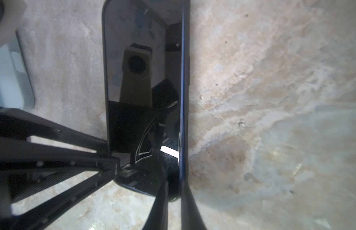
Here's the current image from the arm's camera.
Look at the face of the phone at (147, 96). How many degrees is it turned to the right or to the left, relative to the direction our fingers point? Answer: 18° left.
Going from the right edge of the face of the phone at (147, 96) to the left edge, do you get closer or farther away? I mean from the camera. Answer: Farther away.
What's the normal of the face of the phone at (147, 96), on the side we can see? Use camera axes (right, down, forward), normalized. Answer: x=-0.26, y=0.10, z=-0.96
